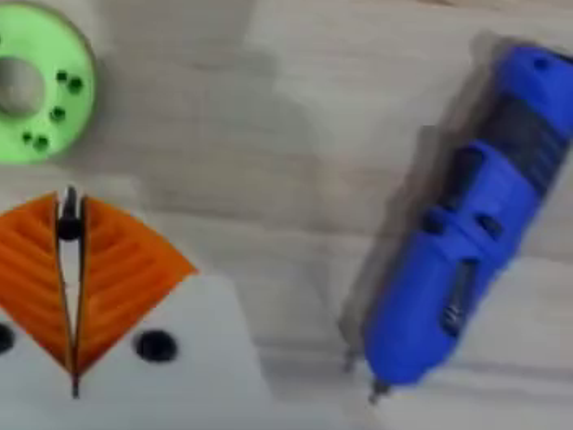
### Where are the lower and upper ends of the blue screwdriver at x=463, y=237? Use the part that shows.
x=373, y=402 and x=565, y=52

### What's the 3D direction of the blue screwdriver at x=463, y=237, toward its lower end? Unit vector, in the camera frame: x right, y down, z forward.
x=-0.35, y=0.89, z=0.29

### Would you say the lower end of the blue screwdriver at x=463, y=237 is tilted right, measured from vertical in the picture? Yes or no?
No

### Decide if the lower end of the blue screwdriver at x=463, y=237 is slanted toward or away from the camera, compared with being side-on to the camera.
Away from the camera

